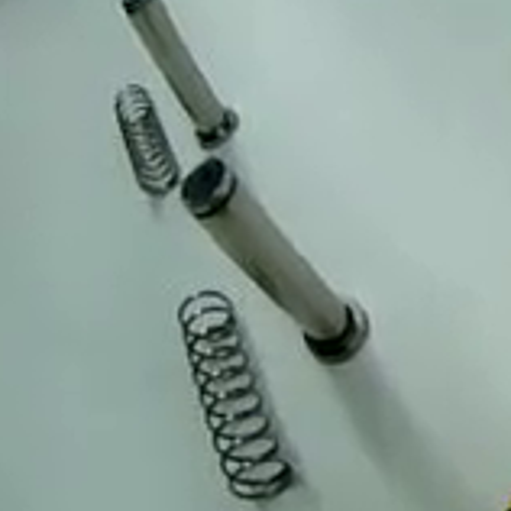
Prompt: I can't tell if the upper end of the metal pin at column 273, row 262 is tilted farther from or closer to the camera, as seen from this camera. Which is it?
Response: Closer.

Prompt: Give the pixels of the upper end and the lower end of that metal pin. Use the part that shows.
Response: column 195, row 170 and column 358, row 349

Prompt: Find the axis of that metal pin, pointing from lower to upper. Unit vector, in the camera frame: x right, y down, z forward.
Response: x=-0.51, y=-0.51, z=-0.69

